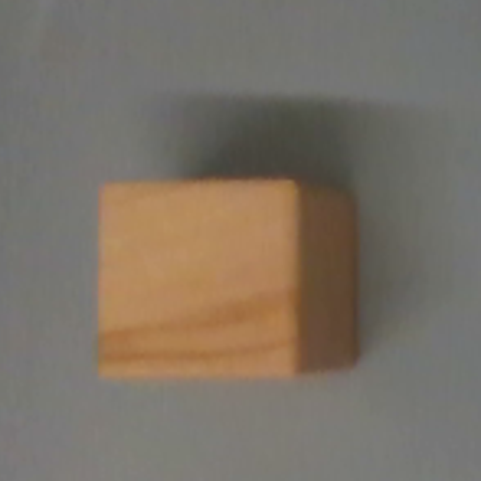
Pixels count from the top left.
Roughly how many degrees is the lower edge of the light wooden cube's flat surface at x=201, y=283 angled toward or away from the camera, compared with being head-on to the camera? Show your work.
Normal (right, down, forward): x=-0.33, y=-0.05, z=-0.94
Result: Toward by 2°
